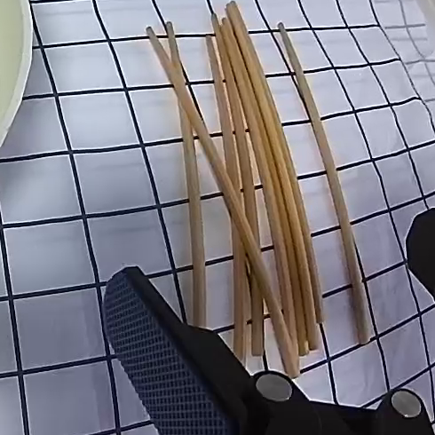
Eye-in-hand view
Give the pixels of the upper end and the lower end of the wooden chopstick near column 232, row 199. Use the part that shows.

column 147, row 29 and column 294, row 376

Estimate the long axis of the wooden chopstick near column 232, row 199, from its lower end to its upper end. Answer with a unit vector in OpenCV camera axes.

[-0.41, -0.90, 0.17]

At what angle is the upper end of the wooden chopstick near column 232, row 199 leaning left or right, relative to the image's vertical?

Left by 23°.

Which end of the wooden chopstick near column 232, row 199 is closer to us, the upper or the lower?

The lower end.

